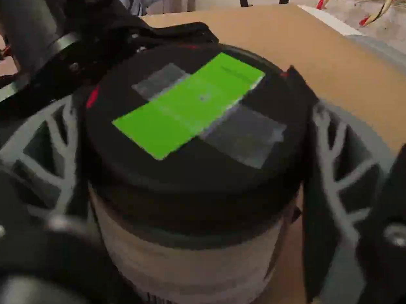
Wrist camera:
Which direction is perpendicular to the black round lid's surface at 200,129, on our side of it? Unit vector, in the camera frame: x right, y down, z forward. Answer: x=0.03, y=-0.59, z=-0.81
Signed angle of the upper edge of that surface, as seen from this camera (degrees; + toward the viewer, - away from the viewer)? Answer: -40
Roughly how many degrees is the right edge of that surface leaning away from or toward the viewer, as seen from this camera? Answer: Away from the viewer by 2 deg.
